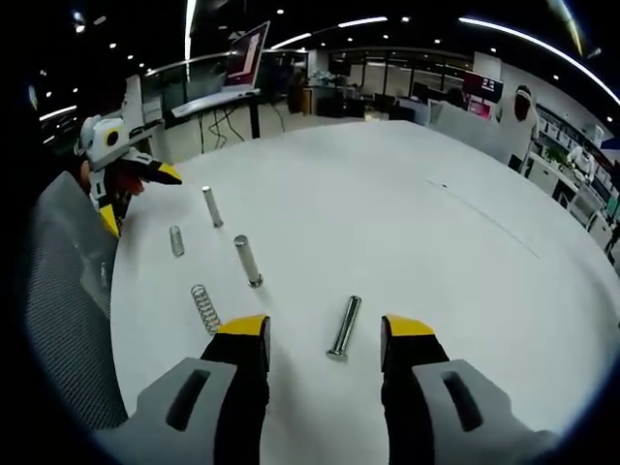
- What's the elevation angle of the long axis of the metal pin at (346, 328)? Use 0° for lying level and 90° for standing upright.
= 5 deg
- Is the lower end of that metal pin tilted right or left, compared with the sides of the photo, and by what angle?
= 19 deg left
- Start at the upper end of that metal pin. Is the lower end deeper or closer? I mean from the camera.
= closer
